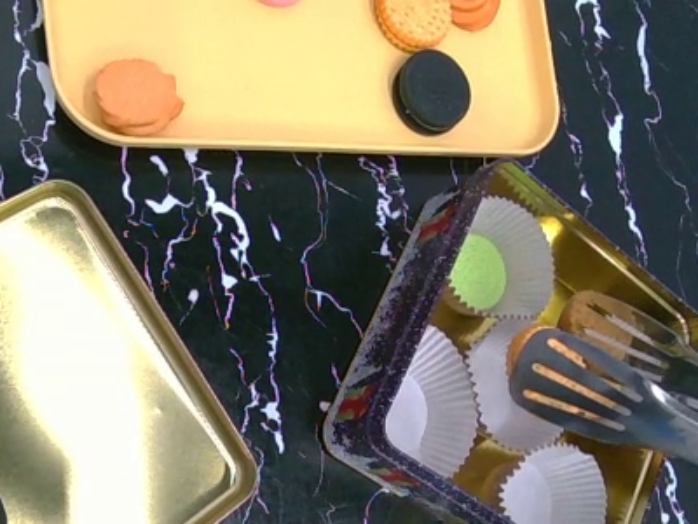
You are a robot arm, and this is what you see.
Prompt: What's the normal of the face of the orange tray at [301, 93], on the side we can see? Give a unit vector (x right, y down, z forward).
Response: [0.50, -0.28, -0.82]

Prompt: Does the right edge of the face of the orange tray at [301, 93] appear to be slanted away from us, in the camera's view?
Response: Yes.

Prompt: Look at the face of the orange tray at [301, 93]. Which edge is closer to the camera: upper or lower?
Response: Lower.

